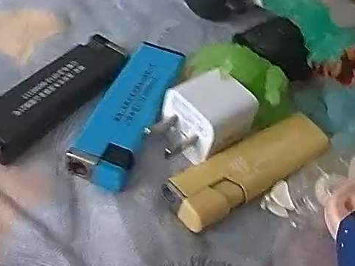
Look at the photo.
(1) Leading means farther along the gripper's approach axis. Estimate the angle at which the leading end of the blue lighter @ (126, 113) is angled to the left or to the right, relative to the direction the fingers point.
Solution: Right by 21°
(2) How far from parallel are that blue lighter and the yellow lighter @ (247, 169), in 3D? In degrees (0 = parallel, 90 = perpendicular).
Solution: 34°
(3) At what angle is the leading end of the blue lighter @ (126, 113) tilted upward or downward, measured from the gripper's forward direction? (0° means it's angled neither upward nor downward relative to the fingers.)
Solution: Up by 24°
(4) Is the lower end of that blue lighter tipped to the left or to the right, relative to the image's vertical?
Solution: Left
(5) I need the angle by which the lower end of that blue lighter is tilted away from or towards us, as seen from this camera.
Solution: Towards by 44°
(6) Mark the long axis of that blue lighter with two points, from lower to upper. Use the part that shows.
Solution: (87, 182) and (166, 43)
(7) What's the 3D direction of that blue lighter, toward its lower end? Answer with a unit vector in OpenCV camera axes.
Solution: x=-0.29, y=0.67, z=-0.68
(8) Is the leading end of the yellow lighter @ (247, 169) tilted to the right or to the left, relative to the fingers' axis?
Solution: Right
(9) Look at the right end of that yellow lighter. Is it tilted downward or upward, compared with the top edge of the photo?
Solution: Up
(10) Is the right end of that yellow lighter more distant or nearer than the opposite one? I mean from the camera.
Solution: More distant
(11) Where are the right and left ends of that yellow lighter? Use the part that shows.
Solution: (319, 121) and (174, 214)
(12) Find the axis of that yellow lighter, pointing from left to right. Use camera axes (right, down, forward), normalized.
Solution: x=0.77, y=-0.39, z=0.50
